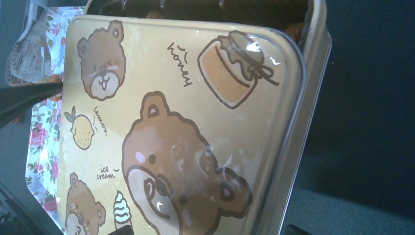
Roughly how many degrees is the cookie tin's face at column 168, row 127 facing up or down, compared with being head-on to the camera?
down by 6 degrees

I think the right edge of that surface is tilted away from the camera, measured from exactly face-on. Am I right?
no

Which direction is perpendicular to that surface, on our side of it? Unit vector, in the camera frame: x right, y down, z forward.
[-0.54, 0.03, -0.84]

